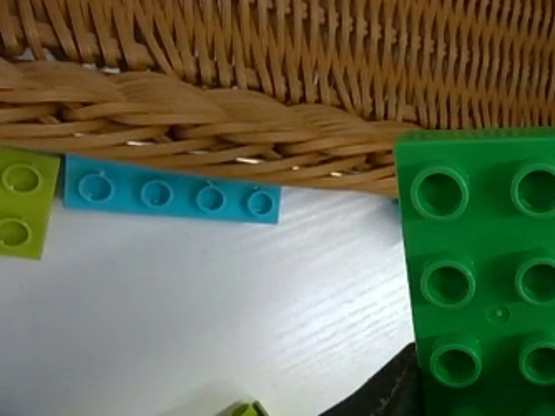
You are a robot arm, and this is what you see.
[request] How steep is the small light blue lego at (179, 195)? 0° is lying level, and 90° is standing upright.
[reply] 2 deg
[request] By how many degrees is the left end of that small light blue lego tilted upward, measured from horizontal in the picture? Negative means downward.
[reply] 6
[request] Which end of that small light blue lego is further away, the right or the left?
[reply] the right end
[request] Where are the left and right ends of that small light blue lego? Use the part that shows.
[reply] (63, 183) and (280, 206)
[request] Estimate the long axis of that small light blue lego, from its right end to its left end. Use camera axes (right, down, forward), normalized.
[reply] [-0.96, -0.09, -0.28]
